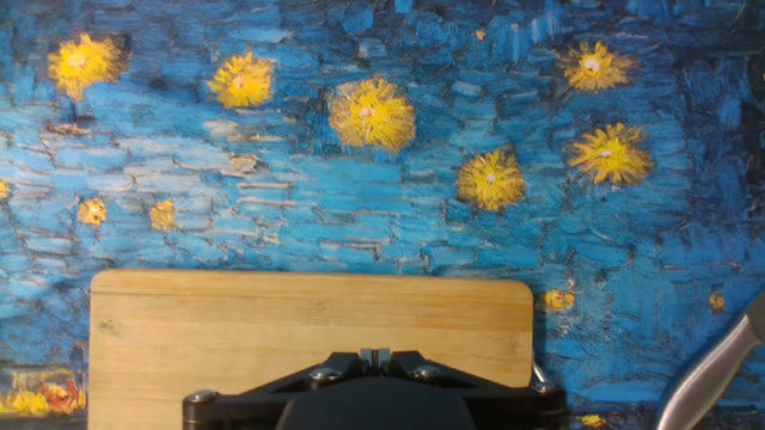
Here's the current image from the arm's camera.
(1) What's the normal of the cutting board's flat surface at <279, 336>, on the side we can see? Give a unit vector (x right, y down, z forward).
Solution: (-0.01, 0.01, -1.00)
